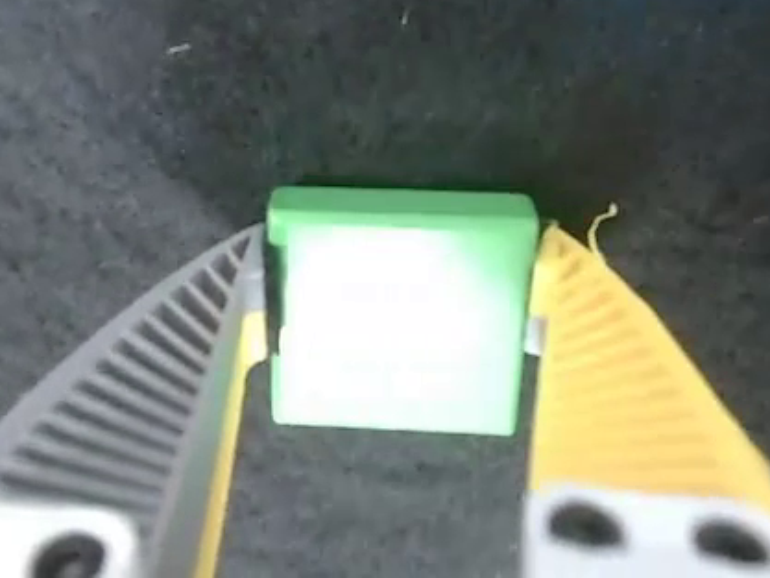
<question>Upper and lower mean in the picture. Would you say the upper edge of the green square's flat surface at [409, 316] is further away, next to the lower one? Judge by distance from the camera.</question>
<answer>no</answer>
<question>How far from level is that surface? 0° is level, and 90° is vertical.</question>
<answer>1 deg</answer>
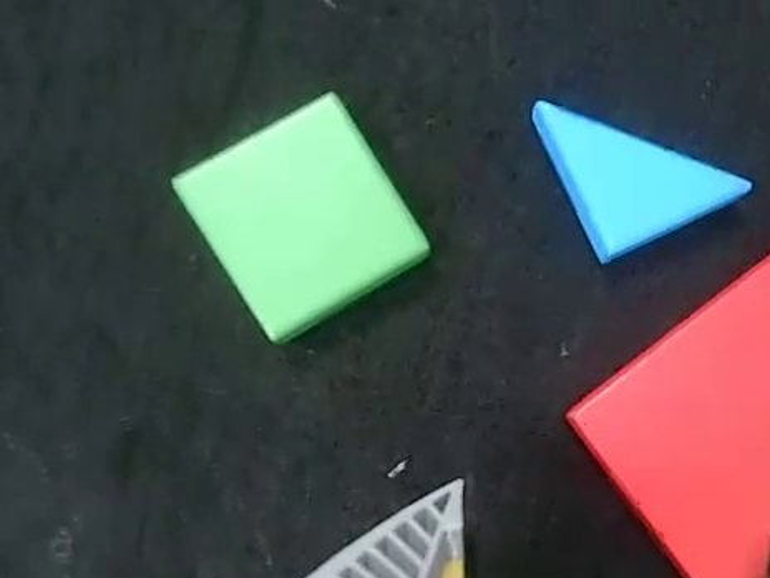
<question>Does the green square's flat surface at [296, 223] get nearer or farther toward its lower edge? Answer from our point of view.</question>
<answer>nearer</answer>
